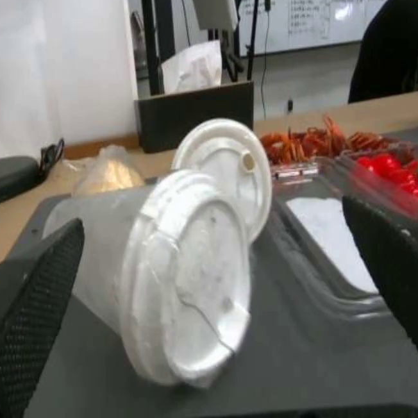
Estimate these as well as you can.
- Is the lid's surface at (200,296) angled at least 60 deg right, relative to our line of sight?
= no
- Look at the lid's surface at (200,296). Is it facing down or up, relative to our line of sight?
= down
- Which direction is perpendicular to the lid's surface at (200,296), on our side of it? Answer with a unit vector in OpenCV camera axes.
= [0.73, 0.09, -0.68]
